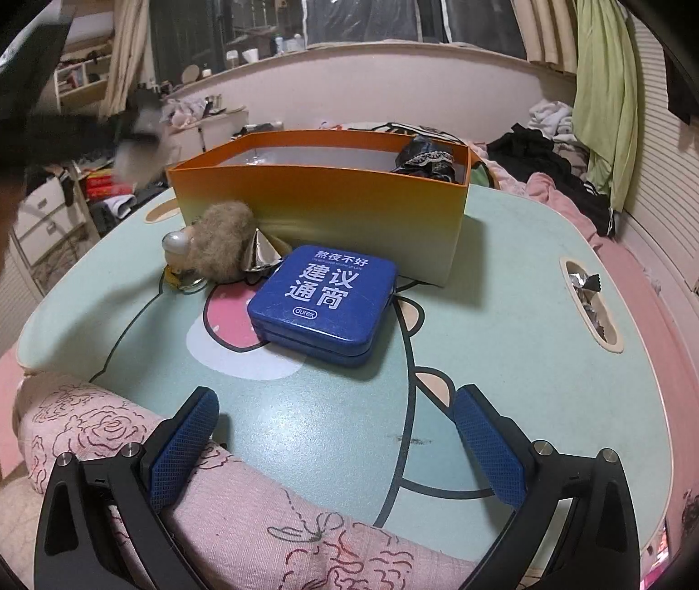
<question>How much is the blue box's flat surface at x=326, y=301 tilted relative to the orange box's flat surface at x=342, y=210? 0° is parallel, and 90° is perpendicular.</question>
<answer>88°</answer>
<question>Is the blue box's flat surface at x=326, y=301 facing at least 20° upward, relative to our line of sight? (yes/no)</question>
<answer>Yes</answer>
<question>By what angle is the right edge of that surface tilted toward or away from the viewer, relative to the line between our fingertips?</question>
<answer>Toward by 1°</answer>
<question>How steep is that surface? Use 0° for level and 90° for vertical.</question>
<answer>5°</answer>
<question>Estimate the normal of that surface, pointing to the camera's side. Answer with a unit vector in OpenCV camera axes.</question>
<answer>[0.02, -0.71, -0.71]</answer>
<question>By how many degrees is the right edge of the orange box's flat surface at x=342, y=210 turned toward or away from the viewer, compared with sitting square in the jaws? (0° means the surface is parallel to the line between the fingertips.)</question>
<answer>Toward by 21°</answer>
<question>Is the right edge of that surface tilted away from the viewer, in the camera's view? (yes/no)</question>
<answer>No</answer>
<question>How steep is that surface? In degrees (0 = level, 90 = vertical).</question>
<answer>85°</answer>
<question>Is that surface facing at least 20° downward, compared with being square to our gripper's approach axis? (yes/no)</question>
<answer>Yes</answer>
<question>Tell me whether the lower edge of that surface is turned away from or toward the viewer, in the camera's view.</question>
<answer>Away</answer>
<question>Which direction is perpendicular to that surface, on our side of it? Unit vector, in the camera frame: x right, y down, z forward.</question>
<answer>[-0.33, 0.69, -0.65]</answer>
